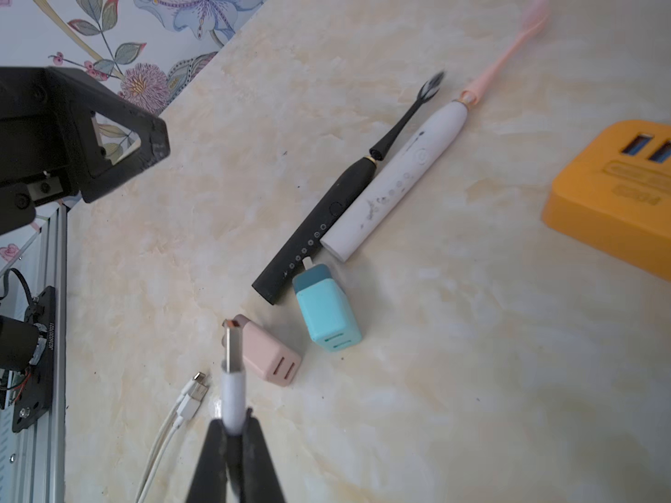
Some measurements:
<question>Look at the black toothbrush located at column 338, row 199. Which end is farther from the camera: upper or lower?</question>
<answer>upper</answer>
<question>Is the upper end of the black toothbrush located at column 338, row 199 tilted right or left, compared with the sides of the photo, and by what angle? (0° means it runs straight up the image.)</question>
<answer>39° right</answer>
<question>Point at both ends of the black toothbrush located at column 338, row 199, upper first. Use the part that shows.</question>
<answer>column 443, row 72 and column 260, row 295</answer>
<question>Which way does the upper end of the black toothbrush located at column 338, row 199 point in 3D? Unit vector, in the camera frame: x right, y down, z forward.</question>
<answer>x=0.62, y=-0.74, z=0.26</answer>
